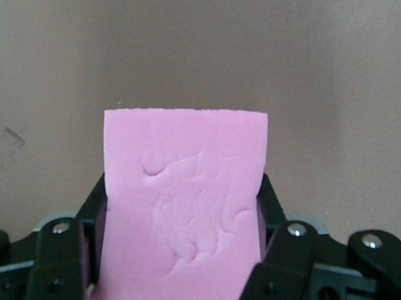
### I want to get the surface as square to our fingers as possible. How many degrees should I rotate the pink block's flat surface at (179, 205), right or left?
turn it 4 degrees left

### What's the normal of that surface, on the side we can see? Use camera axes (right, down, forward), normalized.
x=0.03, y=0.04, z=-1.00

